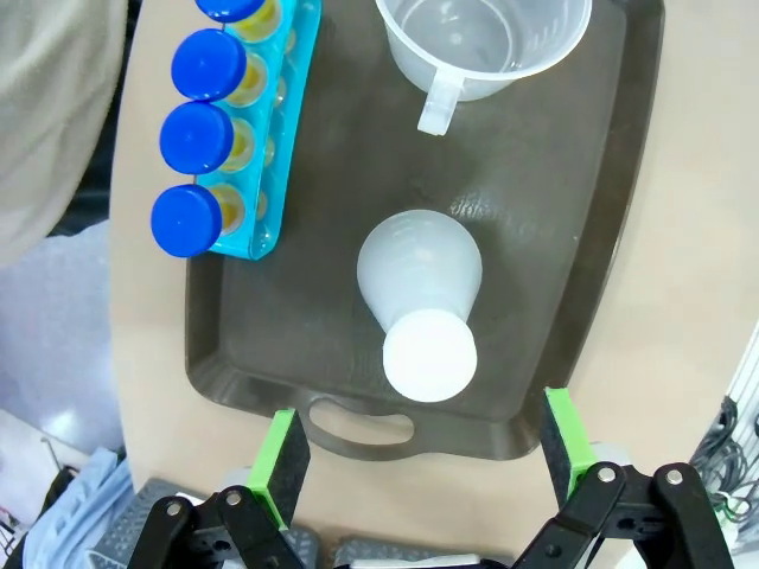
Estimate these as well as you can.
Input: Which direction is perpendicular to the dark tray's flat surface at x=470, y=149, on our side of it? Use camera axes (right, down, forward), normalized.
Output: x=-0.06, y=0.31, z=-0.95
